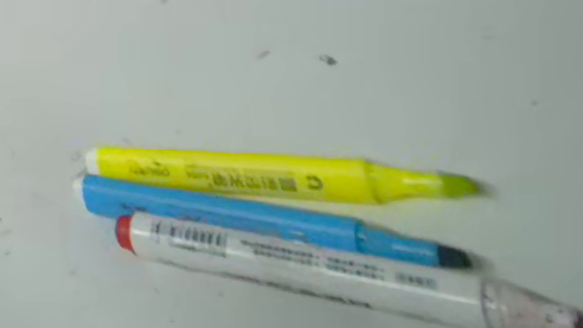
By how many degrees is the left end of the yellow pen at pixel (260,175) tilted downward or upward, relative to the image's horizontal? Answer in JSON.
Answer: {"direction": "up", "degrees": 5}
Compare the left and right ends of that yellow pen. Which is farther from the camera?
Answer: the left end
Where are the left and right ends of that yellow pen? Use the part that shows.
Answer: (86,161) and (478,193)
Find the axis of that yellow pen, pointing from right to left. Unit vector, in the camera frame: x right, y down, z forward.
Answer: x=-0.97, y=0.04, z=0.22
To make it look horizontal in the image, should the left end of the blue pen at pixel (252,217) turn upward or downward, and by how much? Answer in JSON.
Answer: {"turn": "down", "degrees": 10}
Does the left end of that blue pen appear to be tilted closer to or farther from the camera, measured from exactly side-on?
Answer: farther
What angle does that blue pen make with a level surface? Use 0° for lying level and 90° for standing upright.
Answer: 1 deg
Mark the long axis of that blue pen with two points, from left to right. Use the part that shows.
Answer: (78,186) and (471,258)
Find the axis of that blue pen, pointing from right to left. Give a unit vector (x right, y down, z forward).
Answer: x=-0.95, y=-0.03, z=0.31
